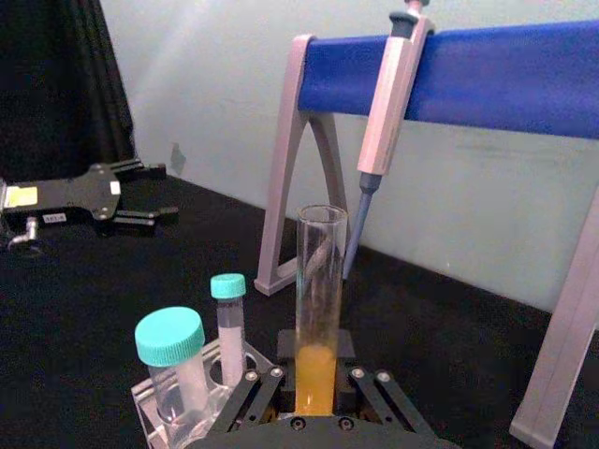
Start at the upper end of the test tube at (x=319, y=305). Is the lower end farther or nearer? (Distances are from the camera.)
farther

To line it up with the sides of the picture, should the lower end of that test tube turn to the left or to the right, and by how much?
turn it right by 5°

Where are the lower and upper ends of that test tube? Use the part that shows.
(x=310, y=415) and (x=327, y=206)

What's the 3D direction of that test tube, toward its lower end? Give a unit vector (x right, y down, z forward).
x=-0.05, y=0.93, z=0.37

